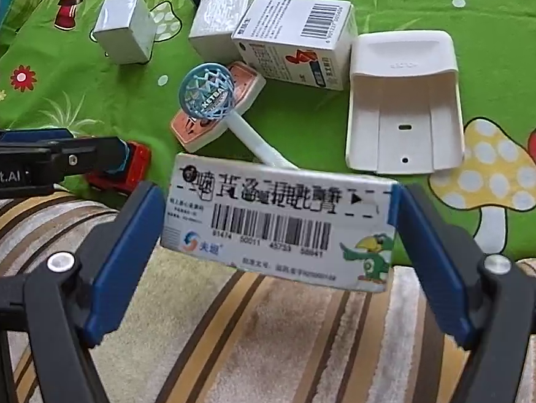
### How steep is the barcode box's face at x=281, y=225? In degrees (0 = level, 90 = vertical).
13 deg.

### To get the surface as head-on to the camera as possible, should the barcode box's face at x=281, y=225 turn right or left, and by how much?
Turn it right by 17 deg.

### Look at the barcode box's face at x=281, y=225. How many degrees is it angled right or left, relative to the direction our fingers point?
Left by 21 deg.

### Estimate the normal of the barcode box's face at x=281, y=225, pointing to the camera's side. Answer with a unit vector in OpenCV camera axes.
[-0.32, -0.06, -0.95]

